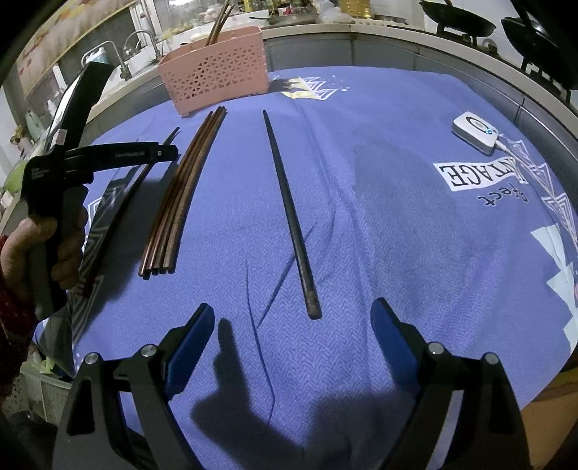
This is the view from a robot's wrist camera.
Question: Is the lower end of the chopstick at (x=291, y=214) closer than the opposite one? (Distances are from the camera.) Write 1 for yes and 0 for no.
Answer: 1

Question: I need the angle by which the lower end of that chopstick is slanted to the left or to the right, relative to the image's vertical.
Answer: To the right by 14°.

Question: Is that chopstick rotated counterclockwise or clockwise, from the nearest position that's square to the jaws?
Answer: Counterclockwise.

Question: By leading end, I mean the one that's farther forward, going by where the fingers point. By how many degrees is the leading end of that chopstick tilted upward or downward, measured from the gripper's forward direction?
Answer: Upward by 45°.

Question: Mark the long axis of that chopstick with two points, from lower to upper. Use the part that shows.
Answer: (x=316, y=319) and (x=264, y=110)

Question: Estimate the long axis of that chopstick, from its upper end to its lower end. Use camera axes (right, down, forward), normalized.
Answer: (0.18, 0.82, -0.54)

